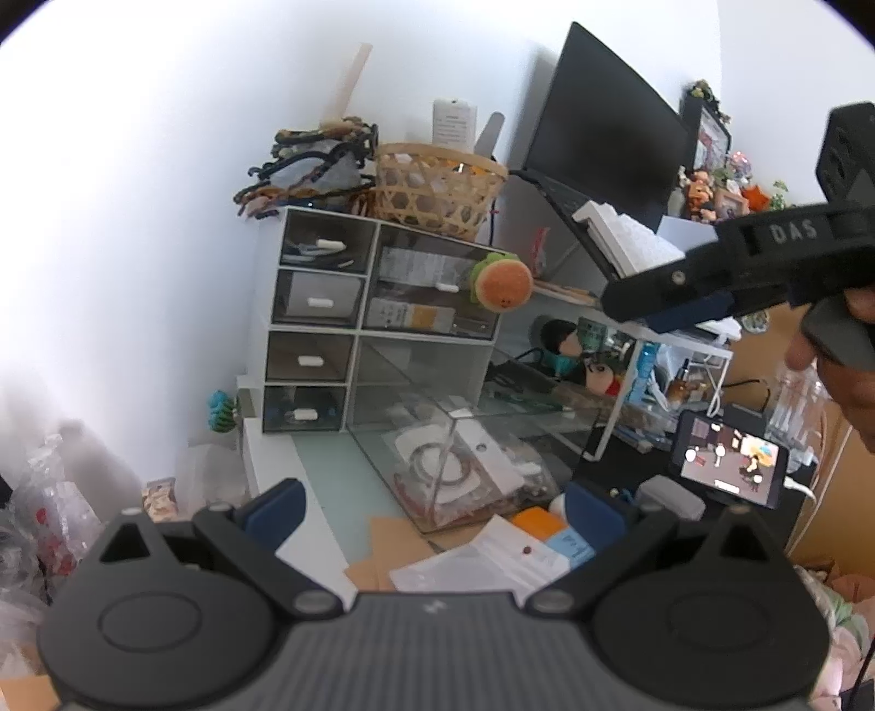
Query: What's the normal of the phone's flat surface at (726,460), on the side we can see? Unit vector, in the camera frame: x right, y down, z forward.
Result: [-0.21, -0.32, -0.92]
